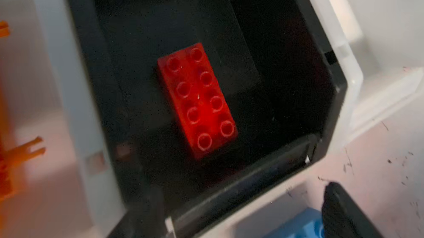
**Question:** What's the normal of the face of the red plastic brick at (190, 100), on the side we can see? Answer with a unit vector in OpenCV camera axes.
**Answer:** x=0.15, y=-0.03, z=-0.99

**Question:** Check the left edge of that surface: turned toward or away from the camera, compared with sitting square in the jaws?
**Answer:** toward the camera

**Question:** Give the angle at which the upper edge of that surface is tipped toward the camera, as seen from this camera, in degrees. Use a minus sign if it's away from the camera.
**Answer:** -5

